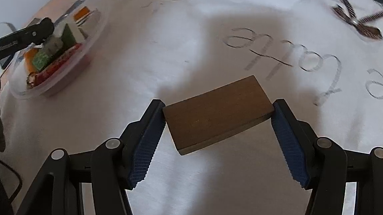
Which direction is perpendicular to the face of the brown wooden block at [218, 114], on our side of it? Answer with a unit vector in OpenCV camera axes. (-0.14, -0.42, -0.90)
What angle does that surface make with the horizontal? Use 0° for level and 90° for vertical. 7°
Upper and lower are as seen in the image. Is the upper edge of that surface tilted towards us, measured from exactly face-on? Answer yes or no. No
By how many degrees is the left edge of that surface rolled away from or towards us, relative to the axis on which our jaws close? Away from us by 1°
